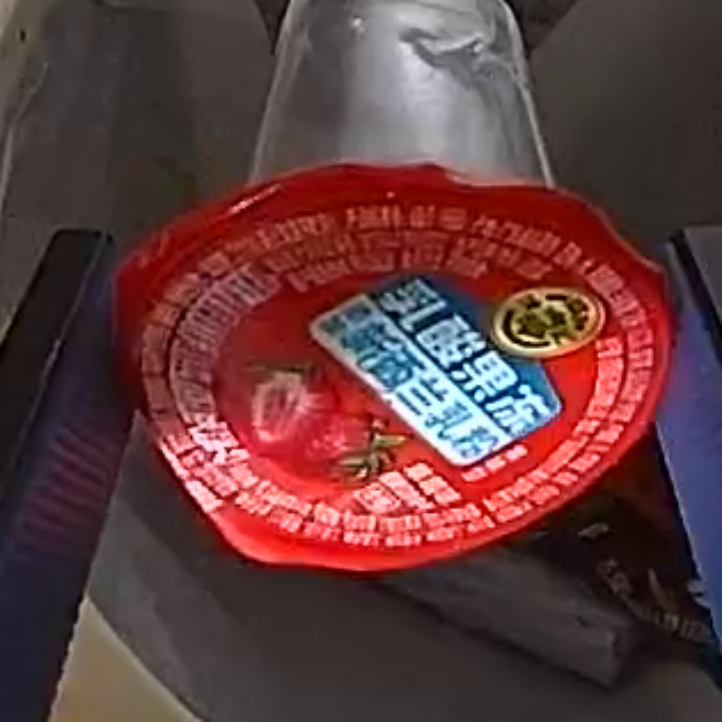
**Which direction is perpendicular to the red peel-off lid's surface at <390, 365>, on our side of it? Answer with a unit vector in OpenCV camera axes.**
x=0.01, y=0.65, z=-0.76

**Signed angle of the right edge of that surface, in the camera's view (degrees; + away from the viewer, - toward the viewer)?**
2

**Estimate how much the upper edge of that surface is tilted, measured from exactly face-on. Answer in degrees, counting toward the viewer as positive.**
41

